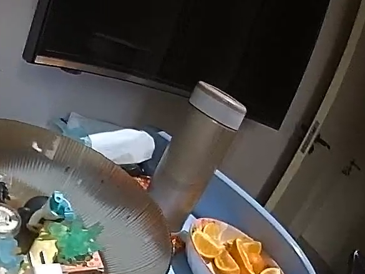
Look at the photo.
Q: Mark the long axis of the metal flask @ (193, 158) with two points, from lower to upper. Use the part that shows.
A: (158, 222) and (225, 93)
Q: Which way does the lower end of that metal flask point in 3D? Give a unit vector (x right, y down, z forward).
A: [-0.46, 0.86, 0.23]
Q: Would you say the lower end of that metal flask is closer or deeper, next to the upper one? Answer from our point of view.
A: deeper
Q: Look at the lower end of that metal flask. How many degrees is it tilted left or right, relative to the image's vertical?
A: 28 degrees left
